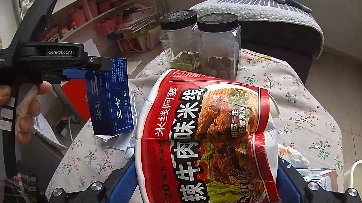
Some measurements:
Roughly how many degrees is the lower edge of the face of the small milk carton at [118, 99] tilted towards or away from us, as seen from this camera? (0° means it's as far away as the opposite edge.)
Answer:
Towards by 6°
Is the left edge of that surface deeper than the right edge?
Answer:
Nope
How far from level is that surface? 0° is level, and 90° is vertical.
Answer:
71°
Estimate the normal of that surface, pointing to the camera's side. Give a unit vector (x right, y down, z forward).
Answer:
(0.77, -0.08, -0.63)
